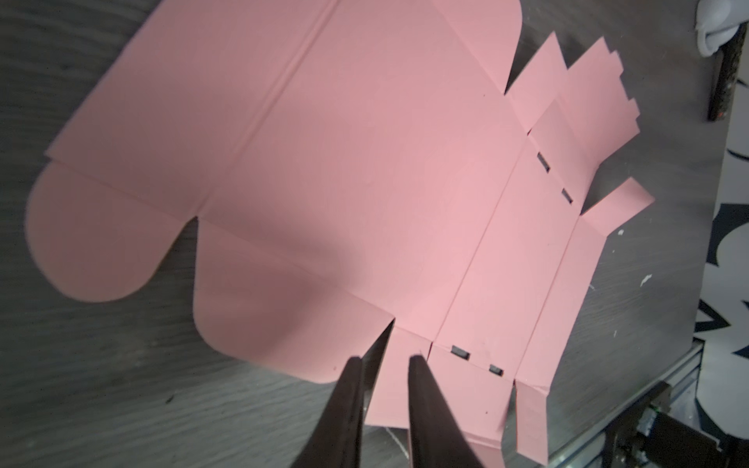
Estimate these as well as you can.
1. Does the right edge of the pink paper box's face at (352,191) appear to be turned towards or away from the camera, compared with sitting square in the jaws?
away
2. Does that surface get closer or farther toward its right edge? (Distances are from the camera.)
farther
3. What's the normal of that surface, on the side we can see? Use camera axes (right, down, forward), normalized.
(0.45, 0.14, -0.88)
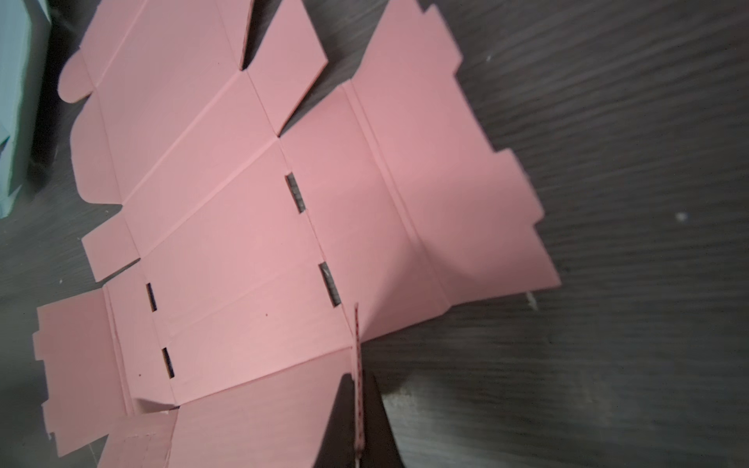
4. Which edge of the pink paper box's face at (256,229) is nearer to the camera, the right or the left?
right
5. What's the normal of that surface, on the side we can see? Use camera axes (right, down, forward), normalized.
(-0.39, 0.03, -0.92)
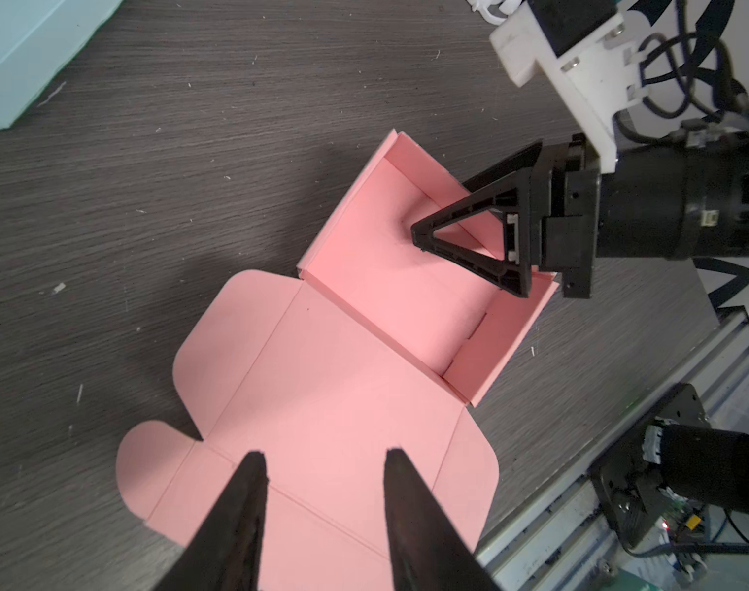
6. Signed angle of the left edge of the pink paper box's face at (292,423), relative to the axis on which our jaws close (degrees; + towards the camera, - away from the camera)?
18
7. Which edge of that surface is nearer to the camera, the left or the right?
left
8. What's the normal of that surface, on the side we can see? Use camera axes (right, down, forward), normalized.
(0.46, -0.10, -0.88)
